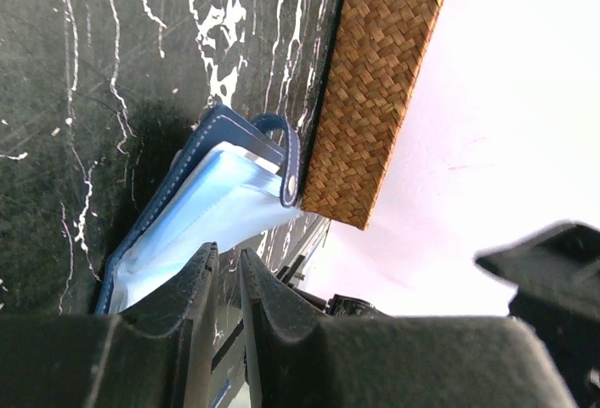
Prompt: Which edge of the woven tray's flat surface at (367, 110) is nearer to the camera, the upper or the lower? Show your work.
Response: Normal (right, down, forward): (-0.29, 0.40, -0.87)
Result: The upper edge.

